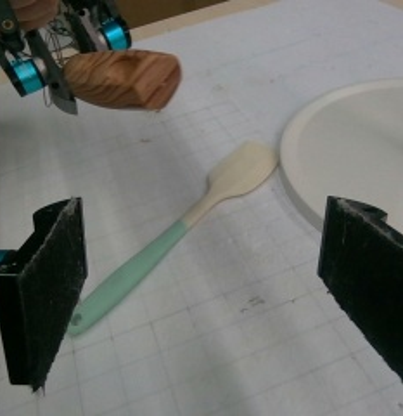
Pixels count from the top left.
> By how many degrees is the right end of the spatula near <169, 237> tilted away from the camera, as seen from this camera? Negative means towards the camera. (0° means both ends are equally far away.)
27
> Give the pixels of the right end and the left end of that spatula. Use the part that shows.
<267, 143> and <68, 333>
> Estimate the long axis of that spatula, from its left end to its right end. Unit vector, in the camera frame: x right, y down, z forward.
(0.62, -0.60, 0.50)
